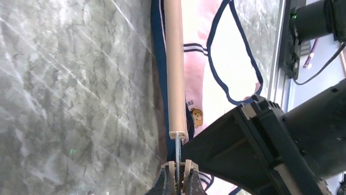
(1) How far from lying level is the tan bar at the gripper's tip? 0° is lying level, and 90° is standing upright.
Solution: 0 deg
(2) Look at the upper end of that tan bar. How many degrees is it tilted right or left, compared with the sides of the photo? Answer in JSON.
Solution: {"direction": "left", "degrees": 2}
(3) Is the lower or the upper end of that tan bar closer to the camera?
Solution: the lower end
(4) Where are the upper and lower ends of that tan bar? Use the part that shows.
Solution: (x=173, y=0) and (x=177, y=138)
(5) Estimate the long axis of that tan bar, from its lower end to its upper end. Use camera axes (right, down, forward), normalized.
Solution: [-0.02, -0.99, 0.16]
